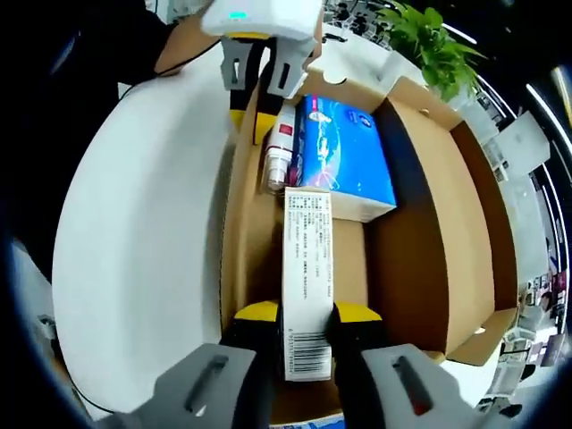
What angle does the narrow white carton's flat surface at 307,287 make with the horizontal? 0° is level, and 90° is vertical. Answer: 11 deg
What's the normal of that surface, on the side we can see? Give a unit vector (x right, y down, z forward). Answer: [0.06, -0.26, -0.96]
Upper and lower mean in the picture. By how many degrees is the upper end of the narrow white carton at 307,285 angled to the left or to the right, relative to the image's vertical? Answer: Right by 1 deg
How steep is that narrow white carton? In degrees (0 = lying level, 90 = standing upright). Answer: 7 deg
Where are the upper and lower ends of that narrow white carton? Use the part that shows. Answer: 309,187 and 304,381
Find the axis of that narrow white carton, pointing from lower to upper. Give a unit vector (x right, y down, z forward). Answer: [0.04, -0.96, 0.27]
